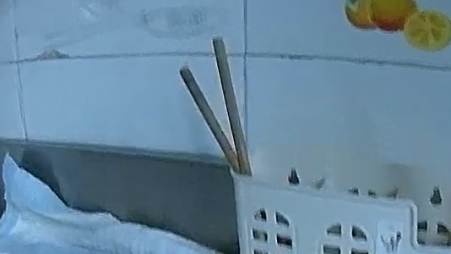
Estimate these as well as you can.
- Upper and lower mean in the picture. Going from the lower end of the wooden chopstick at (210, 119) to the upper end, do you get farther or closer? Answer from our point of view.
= closer
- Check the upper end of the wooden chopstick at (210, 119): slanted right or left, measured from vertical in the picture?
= left
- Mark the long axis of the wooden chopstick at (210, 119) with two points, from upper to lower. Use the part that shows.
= (182, 67) and (239, 172)
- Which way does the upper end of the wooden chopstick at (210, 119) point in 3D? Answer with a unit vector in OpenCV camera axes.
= [-0.46, -0.85, -0.26]
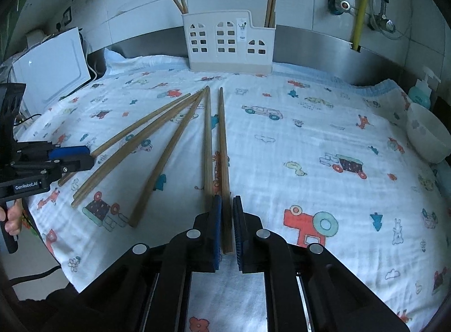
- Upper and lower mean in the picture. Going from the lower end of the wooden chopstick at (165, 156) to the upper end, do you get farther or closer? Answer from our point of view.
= farther
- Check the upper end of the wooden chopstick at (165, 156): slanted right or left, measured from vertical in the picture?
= right
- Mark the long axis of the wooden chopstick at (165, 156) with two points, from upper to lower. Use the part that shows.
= (205, 89) and (131, 226)
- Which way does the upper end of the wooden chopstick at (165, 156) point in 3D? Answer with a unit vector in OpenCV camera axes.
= [0.18, -0.75, 0.63]
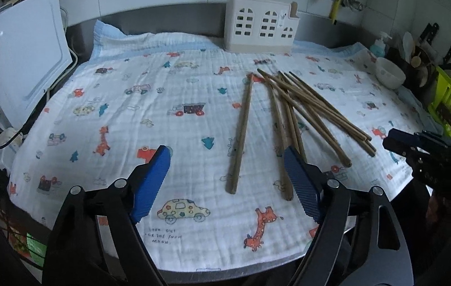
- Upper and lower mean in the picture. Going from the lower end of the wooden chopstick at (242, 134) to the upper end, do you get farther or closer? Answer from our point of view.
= farther
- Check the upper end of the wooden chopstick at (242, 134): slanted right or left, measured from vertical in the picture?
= right
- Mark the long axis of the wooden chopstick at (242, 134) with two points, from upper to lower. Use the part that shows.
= (251, 75) and (231, 193)
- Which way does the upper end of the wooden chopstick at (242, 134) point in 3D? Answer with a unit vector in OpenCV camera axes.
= [0.19, -0.79, 0.59]
